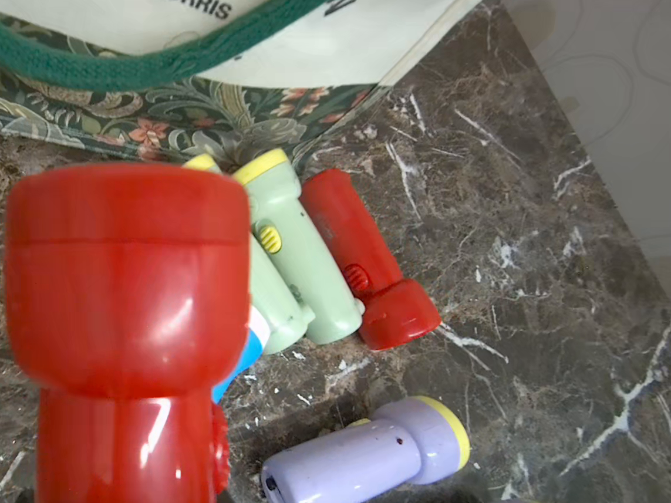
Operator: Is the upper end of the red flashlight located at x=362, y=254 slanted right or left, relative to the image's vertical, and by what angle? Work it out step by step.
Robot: Ends: upper x=316, y=175; lower x=412, y=340
Result: 30° left
